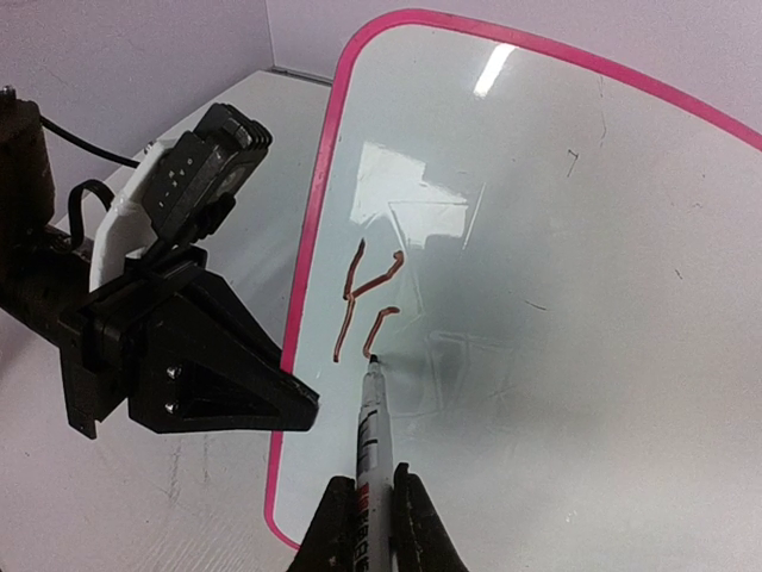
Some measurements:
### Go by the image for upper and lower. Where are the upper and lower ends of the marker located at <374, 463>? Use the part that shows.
<373, 355> and <376, 571>

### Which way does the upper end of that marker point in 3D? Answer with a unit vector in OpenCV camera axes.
x=-0.02, y=-0.21, z=0.98

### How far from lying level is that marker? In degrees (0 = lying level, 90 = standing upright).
43°

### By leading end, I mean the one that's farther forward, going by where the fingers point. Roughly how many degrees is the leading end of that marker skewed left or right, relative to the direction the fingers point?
0°

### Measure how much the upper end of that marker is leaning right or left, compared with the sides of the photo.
left by 1°

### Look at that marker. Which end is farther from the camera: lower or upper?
the upper end

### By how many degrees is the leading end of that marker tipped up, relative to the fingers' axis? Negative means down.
-14

